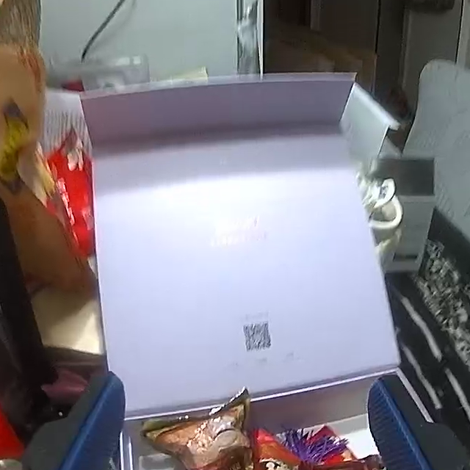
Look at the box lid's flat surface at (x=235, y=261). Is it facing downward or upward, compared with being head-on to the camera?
Upward
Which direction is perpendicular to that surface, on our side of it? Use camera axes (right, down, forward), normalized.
[0.11, -0.33, -0.94]
